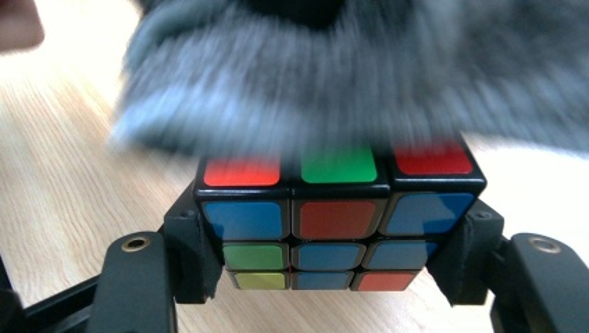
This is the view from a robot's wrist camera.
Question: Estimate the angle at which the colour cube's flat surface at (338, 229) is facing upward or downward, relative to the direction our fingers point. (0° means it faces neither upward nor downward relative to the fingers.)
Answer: 28° downward

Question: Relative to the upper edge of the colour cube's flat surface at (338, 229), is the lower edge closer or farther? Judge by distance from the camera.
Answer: Farther

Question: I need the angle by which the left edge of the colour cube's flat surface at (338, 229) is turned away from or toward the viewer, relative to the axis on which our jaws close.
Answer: 2° toward the viewer

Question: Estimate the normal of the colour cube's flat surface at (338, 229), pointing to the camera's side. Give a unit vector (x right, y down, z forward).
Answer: [0.03, 0.72, -0.69]

